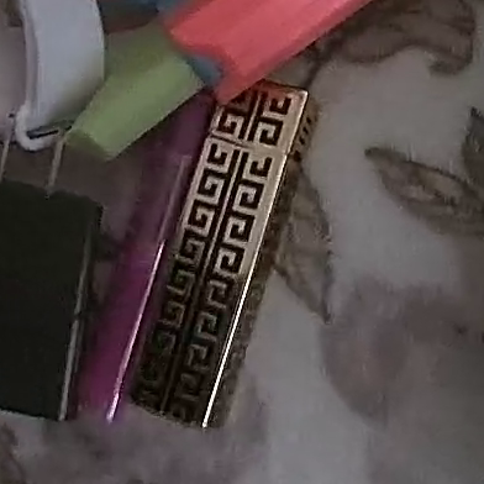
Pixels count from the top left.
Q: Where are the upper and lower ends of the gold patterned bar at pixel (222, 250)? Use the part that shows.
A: (268, 79) and (176, 420)
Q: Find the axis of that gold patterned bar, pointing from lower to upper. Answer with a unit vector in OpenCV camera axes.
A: x=0.26, y=-0.97, z=0.01
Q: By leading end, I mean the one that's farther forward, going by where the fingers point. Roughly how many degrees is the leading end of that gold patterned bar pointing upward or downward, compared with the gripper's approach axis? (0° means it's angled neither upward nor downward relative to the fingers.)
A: 60° upward
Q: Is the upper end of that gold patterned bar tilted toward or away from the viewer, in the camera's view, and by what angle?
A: 0°
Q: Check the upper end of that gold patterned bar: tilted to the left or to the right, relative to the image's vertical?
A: To the right
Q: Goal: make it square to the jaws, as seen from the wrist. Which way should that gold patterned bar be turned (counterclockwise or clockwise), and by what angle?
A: Turn it 17° counterclockwise
